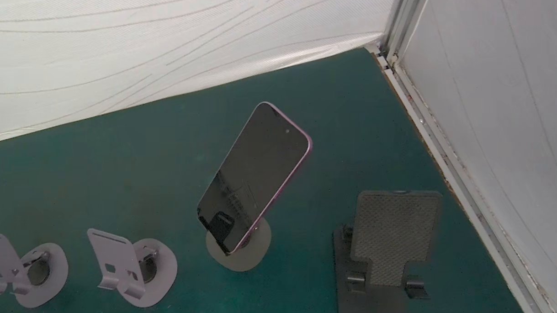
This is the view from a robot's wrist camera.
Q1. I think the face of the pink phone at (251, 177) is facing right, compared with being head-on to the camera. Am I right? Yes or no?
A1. no

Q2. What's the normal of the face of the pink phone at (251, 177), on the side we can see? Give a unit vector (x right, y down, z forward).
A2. x=-0.47, y=-0.06, z=-0.88

